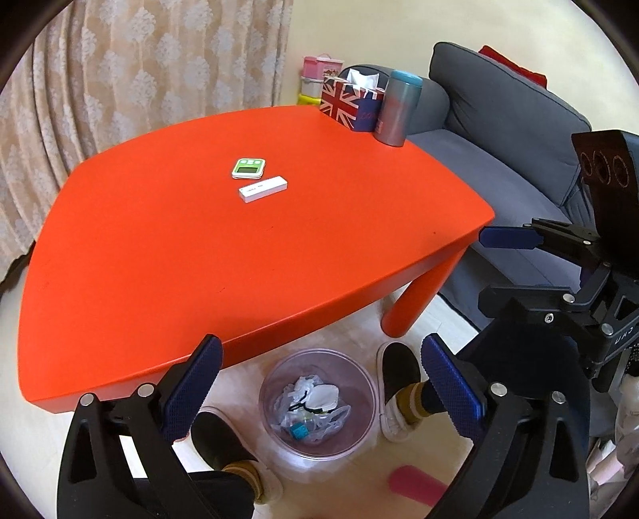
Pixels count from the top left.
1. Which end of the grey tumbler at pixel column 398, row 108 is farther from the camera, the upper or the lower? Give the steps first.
Ends: upper column 408, row 72; lower column 387, row 144
Axis, lower to upper (right, down, forward): (0.13, -0.64, -0.76)
Result: Lower.
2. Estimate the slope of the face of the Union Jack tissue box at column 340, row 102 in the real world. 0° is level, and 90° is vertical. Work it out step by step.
Normal (right, down, forward): (-0.88, 0.28, -0.37)
Up: (0.13, -0.64, -0.76)
Result: 89 degrees.
